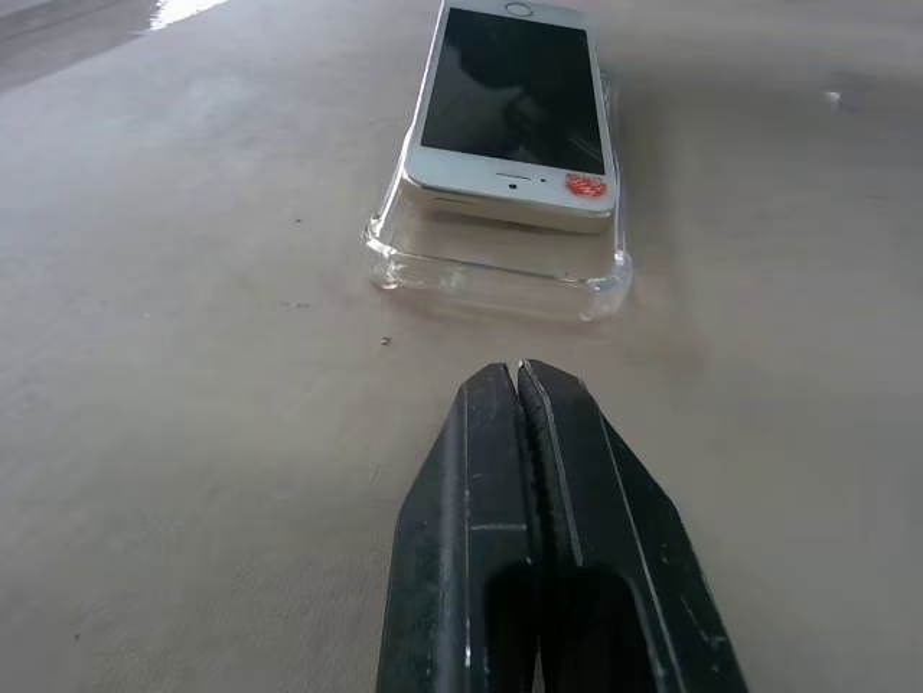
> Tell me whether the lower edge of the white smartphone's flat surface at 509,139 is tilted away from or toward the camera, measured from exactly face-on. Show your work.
Normal (right, down, forward): (0.10, -0.59, -0.80)
Result: toward
